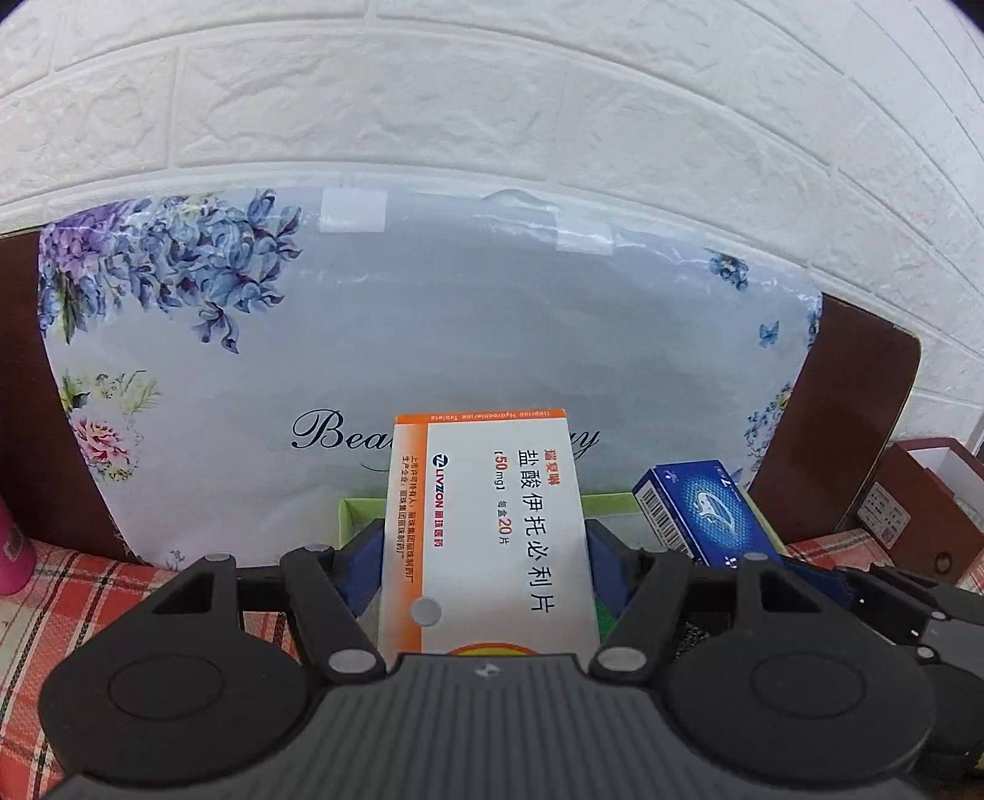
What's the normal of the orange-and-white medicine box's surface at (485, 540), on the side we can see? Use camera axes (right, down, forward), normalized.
[0.04, -0.62, -0.79]
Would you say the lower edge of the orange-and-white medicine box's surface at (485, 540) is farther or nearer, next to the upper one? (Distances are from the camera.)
nearer
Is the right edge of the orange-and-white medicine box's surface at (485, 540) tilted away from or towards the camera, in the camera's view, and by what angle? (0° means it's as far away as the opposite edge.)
away from the camera by 2 degrees
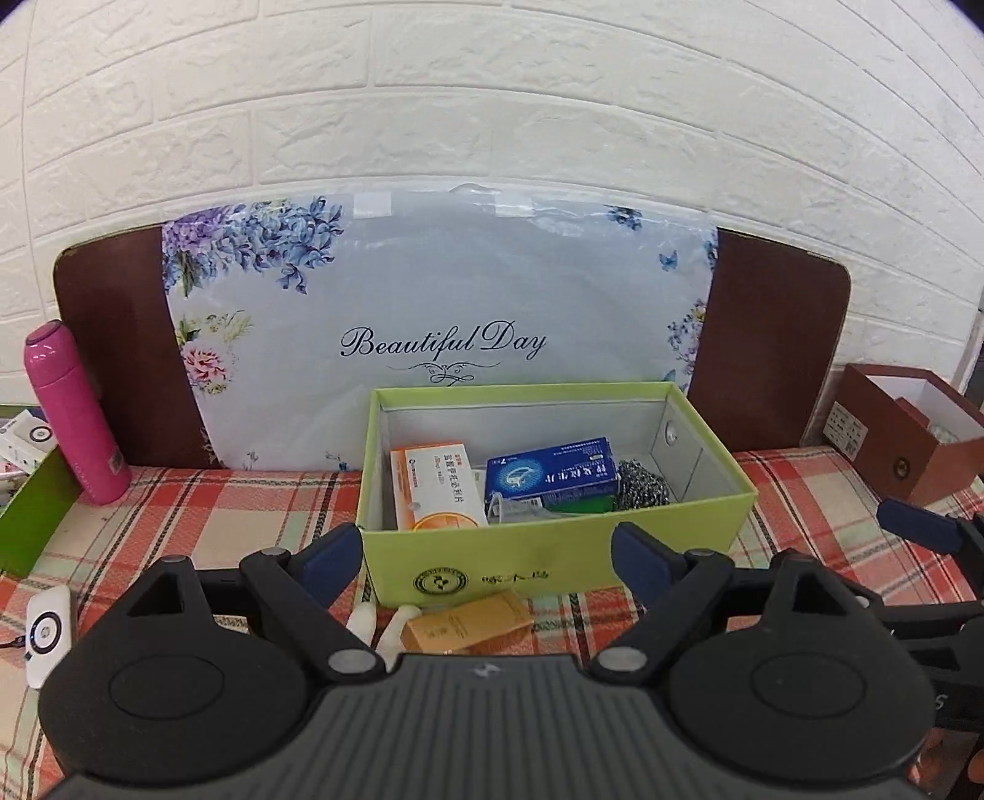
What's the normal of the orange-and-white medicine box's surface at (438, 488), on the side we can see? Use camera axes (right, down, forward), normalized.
[0.02, -0.85, -0.53]
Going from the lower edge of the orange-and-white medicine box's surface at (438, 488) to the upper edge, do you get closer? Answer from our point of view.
no
